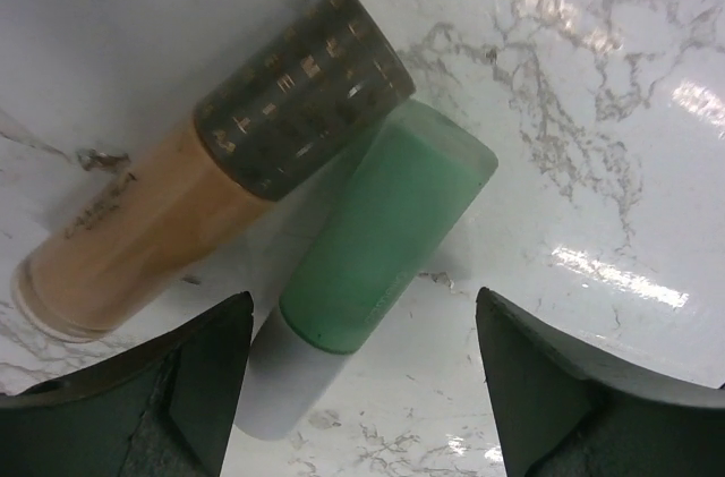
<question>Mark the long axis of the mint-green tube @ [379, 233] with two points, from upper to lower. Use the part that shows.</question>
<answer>[453, 122] and [307, 341]</answer>
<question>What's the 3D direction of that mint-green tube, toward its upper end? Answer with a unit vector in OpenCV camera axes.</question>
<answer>x=0.52, y=-0.79, z=-0.34</answer>
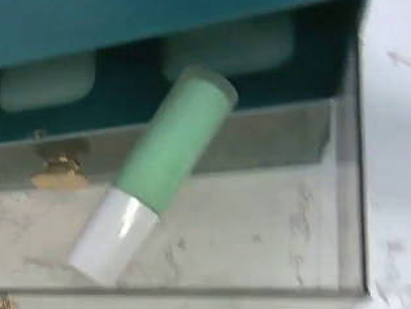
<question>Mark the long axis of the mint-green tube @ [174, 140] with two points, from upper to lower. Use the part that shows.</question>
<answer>[216, 73] and [136, 200]</answer>
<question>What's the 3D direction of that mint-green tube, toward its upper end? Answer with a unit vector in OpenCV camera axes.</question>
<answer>x=0.49, y=-0.81, z=0.32</answer>
